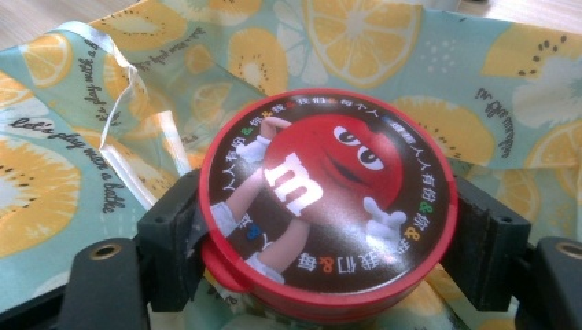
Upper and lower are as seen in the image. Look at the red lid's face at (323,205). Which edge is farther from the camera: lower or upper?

The upper edge

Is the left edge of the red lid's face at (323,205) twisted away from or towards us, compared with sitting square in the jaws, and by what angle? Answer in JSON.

{"direction": "none", "degrees": 0}

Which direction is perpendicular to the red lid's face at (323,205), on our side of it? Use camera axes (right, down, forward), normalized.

[0.01, -0.53, -0.84]

